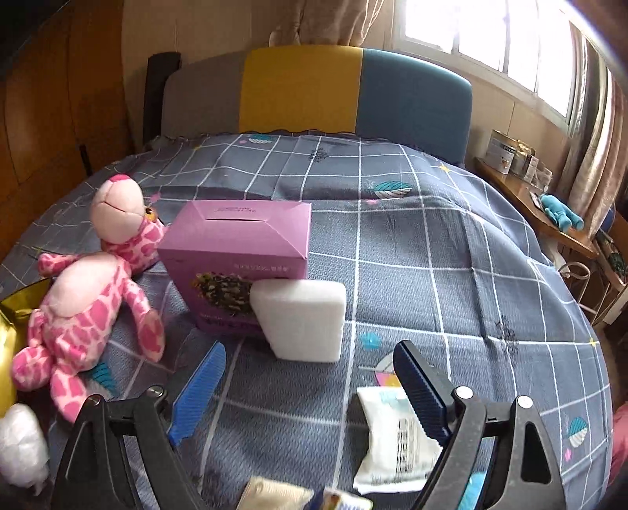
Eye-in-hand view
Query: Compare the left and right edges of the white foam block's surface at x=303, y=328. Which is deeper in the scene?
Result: the left edge
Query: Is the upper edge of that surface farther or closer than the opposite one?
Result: closer
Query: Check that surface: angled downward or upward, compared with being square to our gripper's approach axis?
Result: downward
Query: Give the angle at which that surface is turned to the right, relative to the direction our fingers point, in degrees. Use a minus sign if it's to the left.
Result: -6
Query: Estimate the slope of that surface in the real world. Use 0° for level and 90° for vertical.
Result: 90°
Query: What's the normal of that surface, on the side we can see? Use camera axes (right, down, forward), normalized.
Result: [-0.07, 0.67, -0.74]
